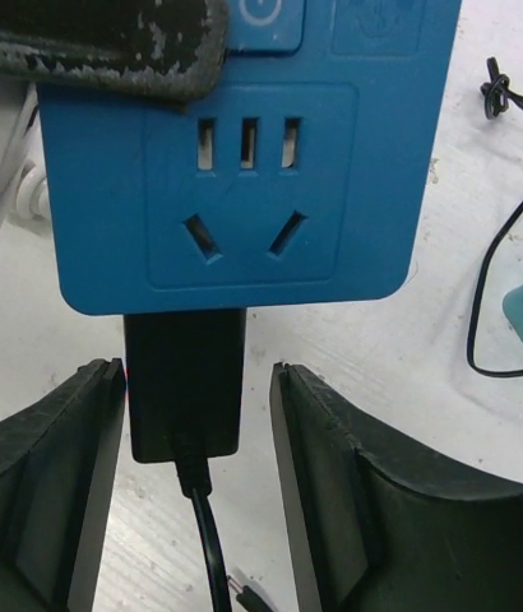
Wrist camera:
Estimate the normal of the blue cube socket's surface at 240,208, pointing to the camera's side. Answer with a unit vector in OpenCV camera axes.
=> (0.19, 0.48, -0.86)
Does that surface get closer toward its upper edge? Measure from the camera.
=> yes
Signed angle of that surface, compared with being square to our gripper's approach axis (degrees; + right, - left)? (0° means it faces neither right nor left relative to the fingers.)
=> 6
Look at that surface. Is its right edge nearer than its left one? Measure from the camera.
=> no
